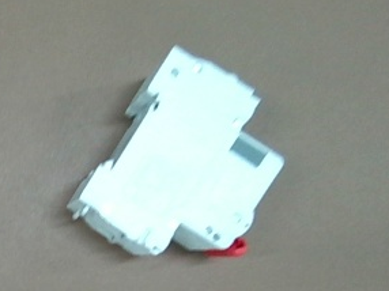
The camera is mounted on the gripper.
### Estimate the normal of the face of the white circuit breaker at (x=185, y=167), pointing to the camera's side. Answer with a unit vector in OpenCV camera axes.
(0.36, -0.19, -0.91)

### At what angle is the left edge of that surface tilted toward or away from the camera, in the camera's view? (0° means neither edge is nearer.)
toward the camera by 21 degrees

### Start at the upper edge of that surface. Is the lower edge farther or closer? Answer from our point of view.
closer

